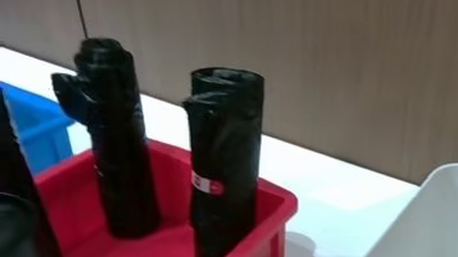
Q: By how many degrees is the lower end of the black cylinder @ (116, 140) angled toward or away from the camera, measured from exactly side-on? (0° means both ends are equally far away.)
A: 28 degrees away.
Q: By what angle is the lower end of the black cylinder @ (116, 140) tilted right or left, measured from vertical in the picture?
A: 13 degrees right.
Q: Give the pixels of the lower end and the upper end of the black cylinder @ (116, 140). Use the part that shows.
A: (138, 237) and (93, 38)
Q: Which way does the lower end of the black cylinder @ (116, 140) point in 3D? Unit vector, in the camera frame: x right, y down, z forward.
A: [0.07, 0.88, 0.46]
